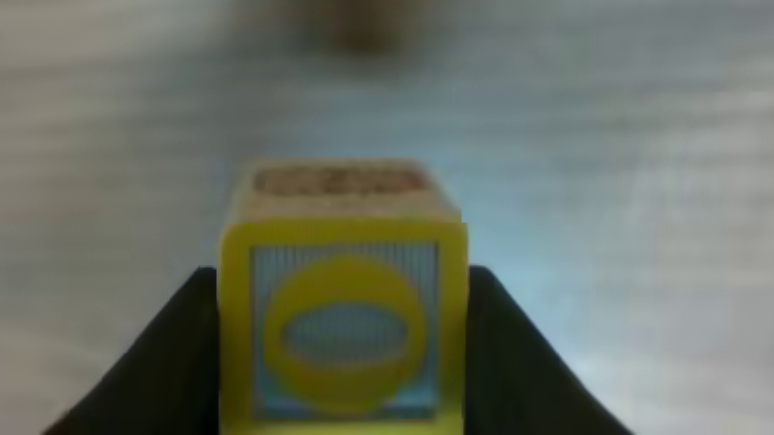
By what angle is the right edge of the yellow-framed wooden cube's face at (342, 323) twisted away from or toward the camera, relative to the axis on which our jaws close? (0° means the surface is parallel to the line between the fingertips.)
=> Away from the camera by 2 deg
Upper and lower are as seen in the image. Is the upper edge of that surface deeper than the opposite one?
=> No
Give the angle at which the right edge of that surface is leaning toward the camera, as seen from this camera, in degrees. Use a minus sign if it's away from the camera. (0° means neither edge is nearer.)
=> -3
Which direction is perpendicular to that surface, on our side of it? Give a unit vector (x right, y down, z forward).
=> (0.11, 0.24, -0.97)
